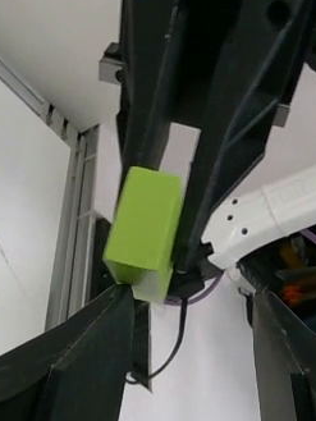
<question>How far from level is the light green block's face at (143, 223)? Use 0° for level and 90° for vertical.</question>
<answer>59°</answer>
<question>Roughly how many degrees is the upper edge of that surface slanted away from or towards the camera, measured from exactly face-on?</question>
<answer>18° away from the camera</answer>
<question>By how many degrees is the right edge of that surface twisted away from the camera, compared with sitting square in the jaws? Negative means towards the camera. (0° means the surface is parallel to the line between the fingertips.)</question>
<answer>7</answer>
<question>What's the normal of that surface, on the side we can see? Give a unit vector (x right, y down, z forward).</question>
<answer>[0.01, -0.33, -0.94]</answer>
